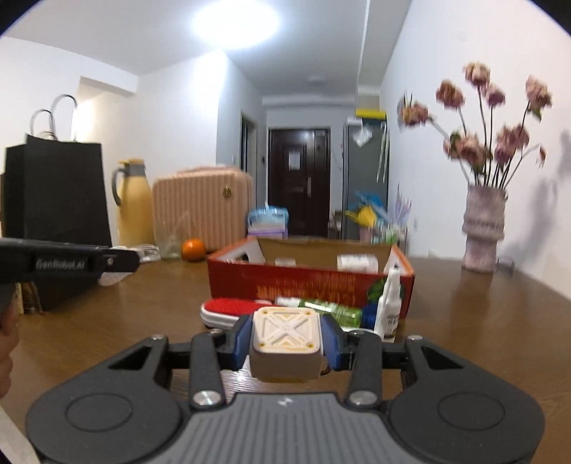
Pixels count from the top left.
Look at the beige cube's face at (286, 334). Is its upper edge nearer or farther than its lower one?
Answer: farther
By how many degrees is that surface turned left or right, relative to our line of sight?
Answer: right by 1°
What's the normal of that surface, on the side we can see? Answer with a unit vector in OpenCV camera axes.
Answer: [0.01, -0.80, -0.60]
